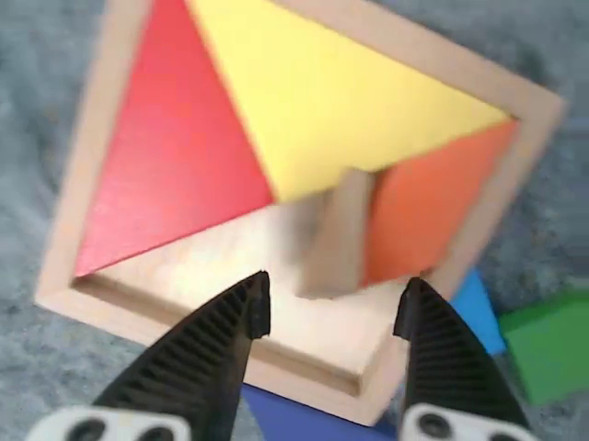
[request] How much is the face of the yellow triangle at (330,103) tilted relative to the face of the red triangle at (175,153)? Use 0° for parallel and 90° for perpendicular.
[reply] 1°.
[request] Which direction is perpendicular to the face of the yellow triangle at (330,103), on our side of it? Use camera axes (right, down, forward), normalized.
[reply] [-0.01, 0.32, -0.95]
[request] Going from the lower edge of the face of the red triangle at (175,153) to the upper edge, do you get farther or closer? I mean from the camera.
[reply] Closer.
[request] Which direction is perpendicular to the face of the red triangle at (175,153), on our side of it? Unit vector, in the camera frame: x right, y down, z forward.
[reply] [-0.02, 0.30, -0.95]
